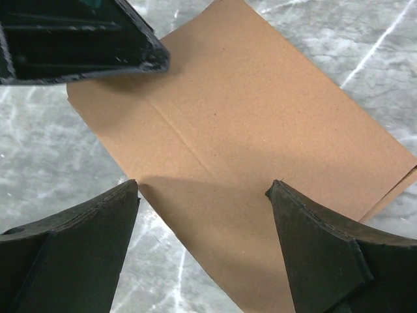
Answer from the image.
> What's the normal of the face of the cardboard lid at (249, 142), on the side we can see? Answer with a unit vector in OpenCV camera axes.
[-0.01, -0.23, -0.97]
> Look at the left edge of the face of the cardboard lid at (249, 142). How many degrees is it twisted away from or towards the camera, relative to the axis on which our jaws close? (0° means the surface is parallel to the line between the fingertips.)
Towards the camera by 1 degree
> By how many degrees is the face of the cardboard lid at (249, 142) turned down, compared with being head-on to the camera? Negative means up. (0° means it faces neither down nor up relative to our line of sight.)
-16
